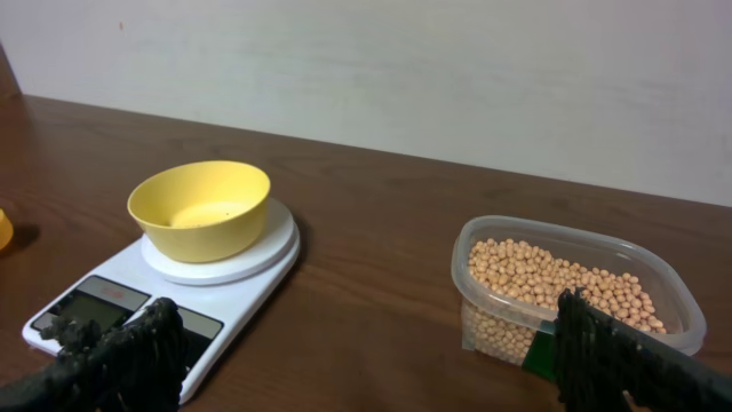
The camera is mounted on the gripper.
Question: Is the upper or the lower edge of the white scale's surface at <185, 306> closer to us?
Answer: the lower edge

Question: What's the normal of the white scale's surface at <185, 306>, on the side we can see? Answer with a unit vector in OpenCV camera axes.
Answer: x=0.00, y=-0.80, z=-0.61

